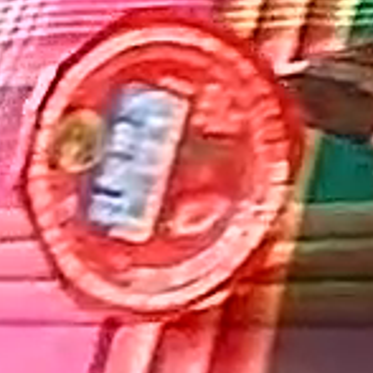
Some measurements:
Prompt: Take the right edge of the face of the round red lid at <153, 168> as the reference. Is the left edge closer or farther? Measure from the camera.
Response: Closer.

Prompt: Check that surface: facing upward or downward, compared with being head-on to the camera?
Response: Downward.

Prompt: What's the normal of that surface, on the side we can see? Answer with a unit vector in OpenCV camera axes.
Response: [0.19, 0.26, -0.95]

